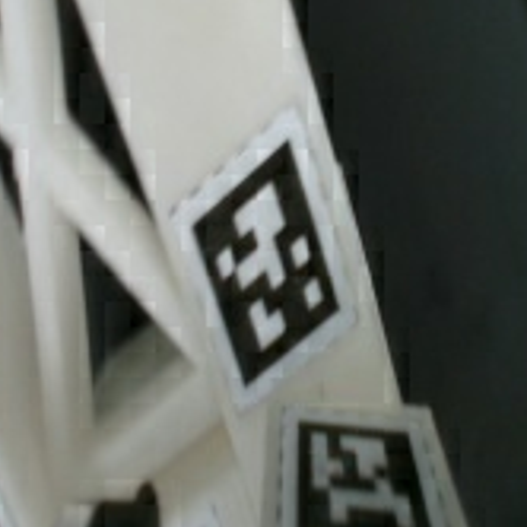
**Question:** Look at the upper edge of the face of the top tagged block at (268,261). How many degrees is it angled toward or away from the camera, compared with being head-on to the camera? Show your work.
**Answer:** Normal (right, down, forward): [-0.09, 0.27, -0.96]
Result: 15° toward.

